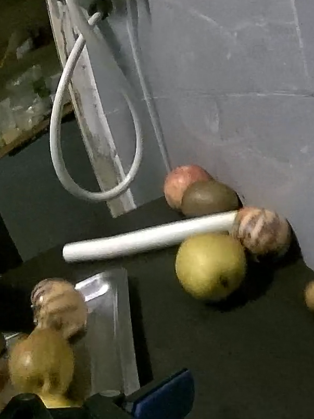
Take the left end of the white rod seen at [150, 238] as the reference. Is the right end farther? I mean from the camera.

No.

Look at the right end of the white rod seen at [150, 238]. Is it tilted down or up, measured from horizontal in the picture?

Up.

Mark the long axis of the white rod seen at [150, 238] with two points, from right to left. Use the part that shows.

[238, 219] and [63, 260]

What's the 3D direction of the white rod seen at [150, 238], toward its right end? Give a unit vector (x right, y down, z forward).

x=0.88, y=-0.20, z=-0.43

